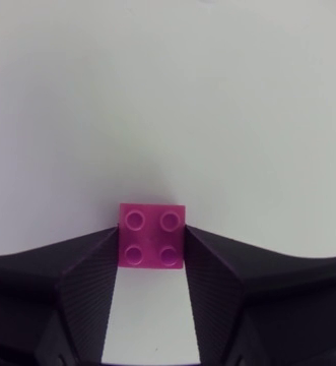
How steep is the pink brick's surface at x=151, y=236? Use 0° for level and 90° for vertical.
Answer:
3°.
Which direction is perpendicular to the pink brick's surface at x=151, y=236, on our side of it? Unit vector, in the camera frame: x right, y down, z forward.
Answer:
(0.06, -0.11, -0.99)
